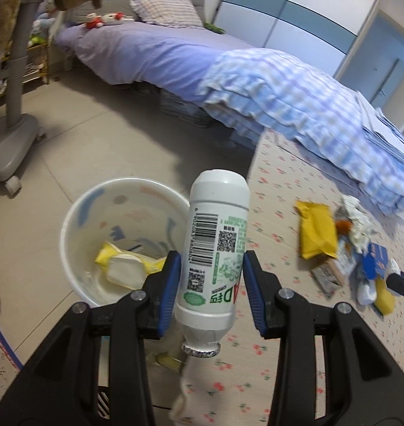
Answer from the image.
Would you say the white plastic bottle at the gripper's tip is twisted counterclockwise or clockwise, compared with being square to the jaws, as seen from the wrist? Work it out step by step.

Ends: upper (225,169); lower (196,357)
Axis, lower to upper (right, down, forward): x=0.15, y=-0.98, z=0.16
Fingers: x=0.03, y=-0.30, z=0.95
Result: CW

